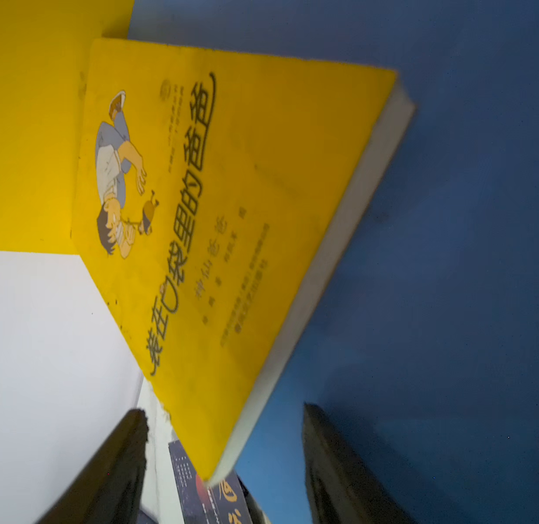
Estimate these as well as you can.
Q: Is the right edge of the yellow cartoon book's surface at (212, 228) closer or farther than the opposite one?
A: Closer.
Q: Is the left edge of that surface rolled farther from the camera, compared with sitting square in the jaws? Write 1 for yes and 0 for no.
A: 1
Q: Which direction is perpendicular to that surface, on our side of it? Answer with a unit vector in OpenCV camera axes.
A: [-0.62, 0.02, -0.78]
